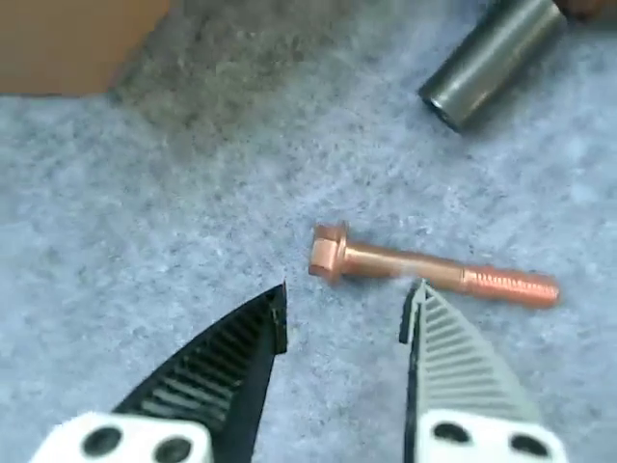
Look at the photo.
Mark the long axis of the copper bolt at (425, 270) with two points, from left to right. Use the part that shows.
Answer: (310, 249) and (559, 295)
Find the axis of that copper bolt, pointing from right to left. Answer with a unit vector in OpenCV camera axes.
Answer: x=-0.98, y=-0.18, z=0.05
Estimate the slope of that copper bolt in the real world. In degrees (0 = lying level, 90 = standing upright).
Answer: 1°
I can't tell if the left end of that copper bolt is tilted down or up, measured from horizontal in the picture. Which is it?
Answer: up
